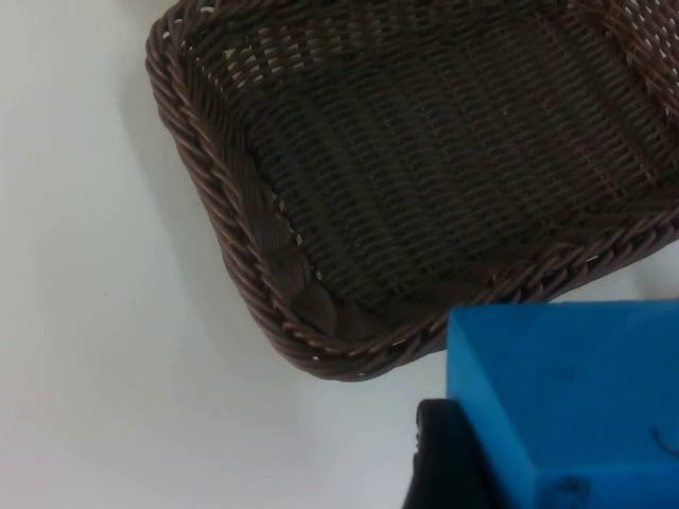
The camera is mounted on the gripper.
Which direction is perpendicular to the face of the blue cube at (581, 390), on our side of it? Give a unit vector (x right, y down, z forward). [-0.09, -0.93, -0.36]
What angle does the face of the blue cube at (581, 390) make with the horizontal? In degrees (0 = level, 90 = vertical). 50 deg
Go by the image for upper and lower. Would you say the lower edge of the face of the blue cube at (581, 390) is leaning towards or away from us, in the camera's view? towards
